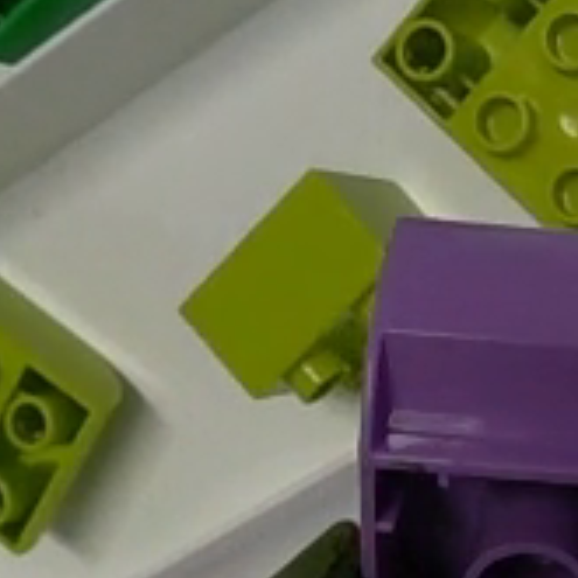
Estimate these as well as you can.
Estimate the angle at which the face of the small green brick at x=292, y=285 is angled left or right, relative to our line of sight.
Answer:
left by 27°
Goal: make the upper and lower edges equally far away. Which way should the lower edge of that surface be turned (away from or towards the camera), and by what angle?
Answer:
0°
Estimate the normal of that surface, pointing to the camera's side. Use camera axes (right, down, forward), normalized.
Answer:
x=-0.46, y=0.00, z=-0.89
